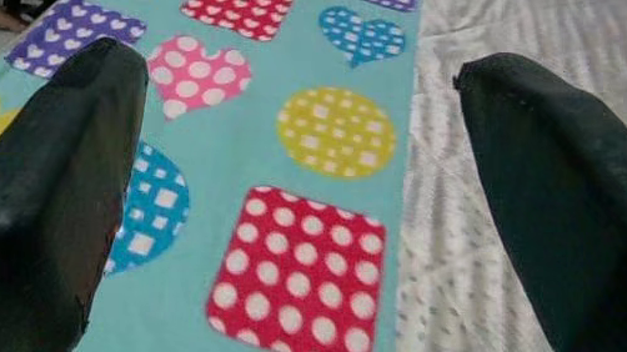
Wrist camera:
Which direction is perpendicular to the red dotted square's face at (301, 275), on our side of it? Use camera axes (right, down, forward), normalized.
[0.23, -0.58, -0.78]
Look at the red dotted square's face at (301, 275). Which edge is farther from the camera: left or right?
the right edge
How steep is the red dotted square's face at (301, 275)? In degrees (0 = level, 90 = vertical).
1 deg
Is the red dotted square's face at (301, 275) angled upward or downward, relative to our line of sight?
upward
